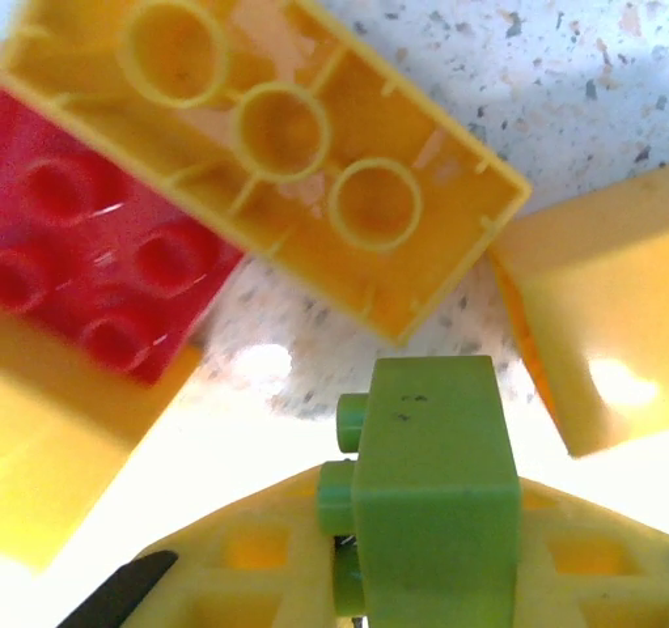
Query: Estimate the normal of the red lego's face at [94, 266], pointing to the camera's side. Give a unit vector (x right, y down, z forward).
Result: [-0.06, 0.36, -0.93]
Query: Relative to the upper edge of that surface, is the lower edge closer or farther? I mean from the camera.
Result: Farther.
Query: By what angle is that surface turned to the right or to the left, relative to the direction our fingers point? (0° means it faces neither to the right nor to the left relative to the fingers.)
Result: Right by 6 degrees.
